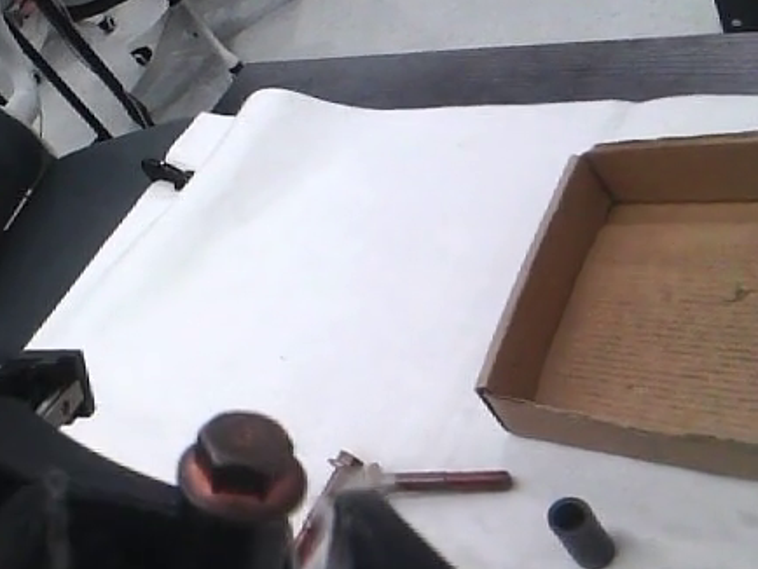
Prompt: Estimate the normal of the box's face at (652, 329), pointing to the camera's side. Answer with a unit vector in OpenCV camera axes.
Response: x=-0.42, y=-0.61, z=-0.68

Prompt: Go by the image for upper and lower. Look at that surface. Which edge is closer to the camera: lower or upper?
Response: lower

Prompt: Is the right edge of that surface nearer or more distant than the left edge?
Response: nearer

